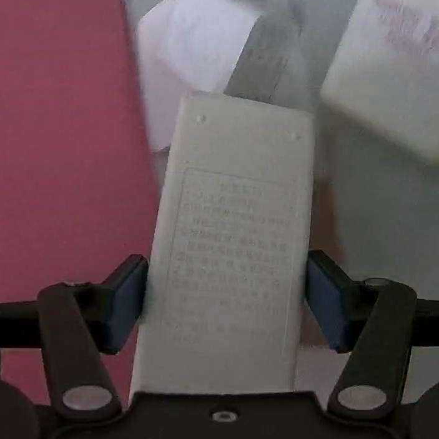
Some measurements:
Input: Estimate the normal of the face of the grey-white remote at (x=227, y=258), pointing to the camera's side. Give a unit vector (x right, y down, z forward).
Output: [0.03, -0.19, -0.98]
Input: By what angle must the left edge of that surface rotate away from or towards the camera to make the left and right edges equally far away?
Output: Turn it 2° away from the camera
